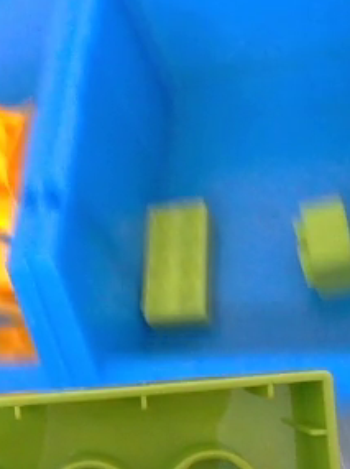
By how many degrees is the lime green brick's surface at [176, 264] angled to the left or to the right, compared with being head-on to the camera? To the left by 19 degrees
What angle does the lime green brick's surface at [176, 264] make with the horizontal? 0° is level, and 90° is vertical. 1 degree
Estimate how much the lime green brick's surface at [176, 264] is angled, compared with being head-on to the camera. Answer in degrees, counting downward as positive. -28
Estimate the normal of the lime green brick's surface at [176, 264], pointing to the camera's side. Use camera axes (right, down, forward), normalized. x=-0.29, y=-0.49, z=-0.82
